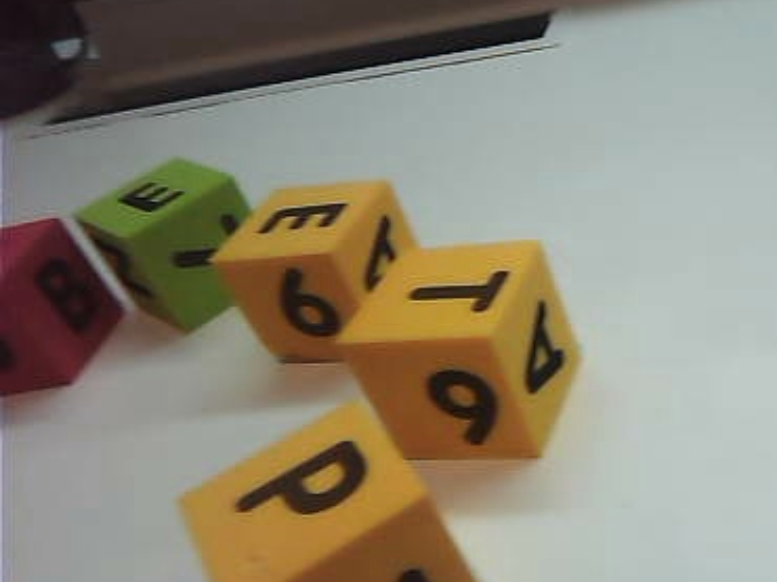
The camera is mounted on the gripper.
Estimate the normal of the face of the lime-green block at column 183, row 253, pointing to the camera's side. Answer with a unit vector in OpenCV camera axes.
x=0.56, y=0.21, z=-0.80
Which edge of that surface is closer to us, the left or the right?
Left.
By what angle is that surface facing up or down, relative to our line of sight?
Down by 12°.
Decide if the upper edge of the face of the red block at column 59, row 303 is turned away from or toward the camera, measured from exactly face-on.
Away.
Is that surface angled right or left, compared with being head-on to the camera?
Right.
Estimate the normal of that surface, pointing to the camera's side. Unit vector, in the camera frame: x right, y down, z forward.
x=0.90, y=-0.18, z=-0.41
